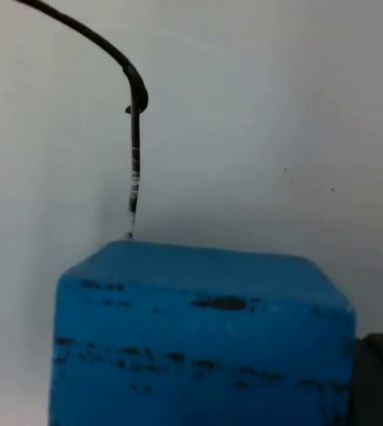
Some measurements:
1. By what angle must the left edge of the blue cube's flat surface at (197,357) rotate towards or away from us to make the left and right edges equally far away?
Turn it 3 deg towards us.
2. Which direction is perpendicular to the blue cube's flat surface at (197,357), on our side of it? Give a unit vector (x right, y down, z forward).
(-0.07, -0.02, -1.00)
